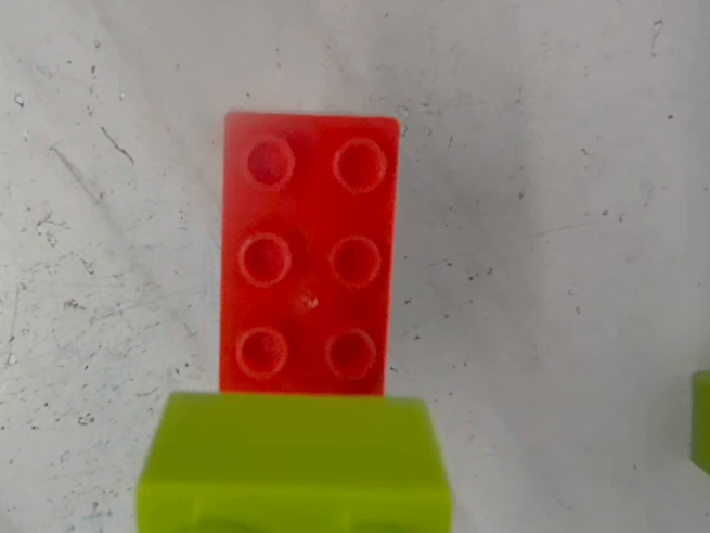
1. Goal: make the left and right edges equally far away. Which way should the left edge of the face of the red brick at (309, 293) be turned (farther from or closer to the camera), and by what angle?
turn it farther from the camera by 6 deg
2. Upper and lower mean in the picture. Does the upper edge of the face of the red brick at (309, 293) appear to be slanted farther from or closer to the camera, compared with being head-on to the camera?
closer
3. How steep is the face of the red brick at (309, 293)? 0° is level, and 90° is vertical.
3 deg
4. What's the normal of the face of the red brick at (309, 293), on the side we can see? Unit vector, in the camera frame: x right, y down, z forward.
[0.16, 0.19, -0.97]
